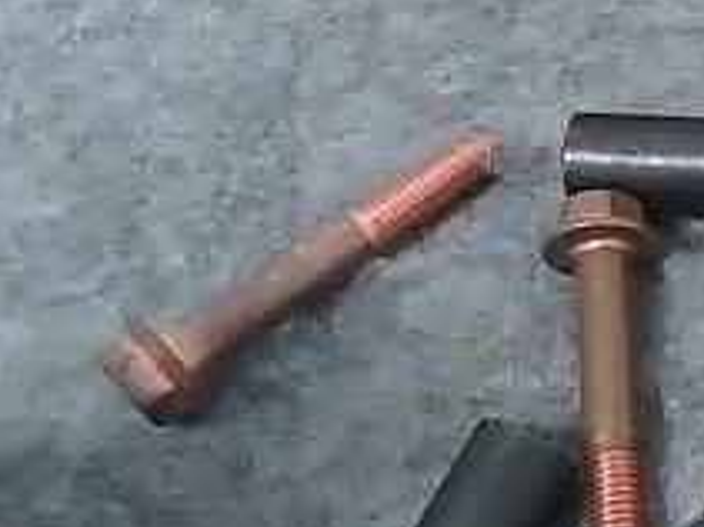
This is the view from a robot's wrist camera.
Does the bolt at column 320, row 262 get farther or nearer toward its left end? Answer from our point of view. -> nearer
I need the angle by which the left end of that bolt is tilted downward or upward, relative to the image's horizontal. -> 34° downward
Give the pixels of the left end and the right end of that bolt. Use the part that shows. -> column 127, row 393 and column 496, row 143
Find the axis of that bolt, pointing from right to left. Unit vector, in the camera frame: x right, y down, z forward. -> [-0.79, 0.59, -0.17]
